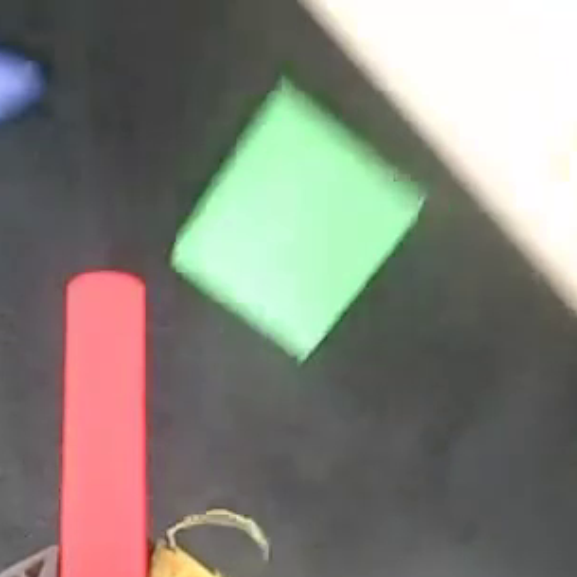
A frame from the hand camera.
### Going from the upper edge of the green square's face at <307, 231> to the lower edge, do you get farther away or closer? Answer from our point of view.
farther away

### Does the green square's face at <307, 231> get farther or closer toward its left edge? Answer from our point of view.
closer

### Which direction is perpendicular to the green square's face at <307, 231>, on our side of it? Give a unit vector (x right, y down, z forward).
[0.17, 0.29, -0.94]

